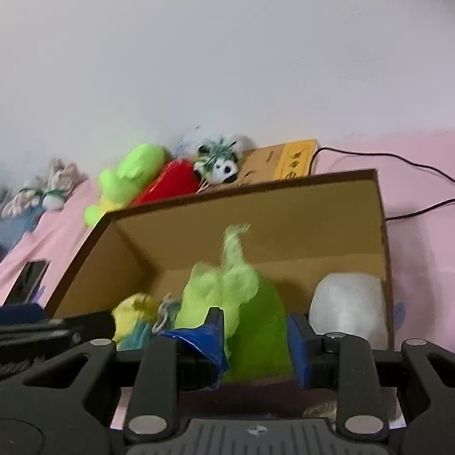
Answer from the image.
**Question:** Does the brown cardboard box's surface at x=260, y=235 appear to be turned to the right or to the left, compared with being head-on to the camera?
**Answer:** Left.

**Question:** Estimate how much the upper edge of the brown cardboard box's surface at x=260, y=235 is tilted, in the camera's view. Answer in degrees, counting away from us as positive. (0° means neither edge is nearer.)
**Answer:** -42

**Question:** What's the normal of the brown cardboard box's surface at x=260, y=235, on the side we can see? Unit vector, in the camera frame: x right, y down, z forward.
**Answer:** [-0.23, 0.64, -0.74]

